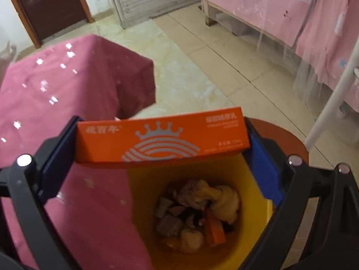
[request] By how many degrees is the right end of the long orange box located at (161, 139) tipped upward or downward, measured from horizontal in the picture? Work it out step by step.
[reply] Ends: right (247, 126); left (74, 143)
Result: Up by 6°
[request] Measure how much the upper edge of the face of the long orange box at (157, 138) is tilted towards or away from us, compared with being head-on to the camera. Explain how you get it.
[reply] Normal (right, down, forward): x=0.00, y=-0.22, z=-0.98
Result: Away by 12°
